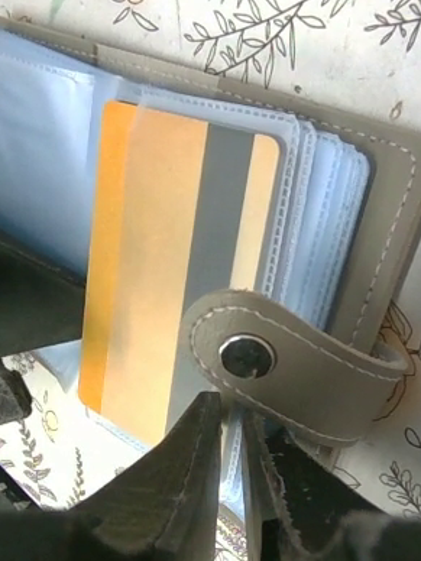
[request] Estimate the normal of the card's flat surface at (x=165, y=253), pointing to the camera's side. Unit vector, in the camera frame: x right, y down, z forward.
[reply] [-0.61, 0.15, -0.78]
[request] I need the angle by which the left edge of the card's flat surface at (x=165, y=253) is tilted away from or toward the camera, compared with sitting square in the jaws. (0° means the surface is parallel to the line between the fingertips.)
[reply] Away from the camera by 35°
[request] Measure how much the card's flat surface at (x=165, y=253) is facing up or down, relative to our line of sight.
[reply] Down by 9°
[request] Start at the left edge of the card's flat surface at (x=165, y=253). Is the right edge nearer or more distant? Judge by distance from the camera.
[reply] Nearer
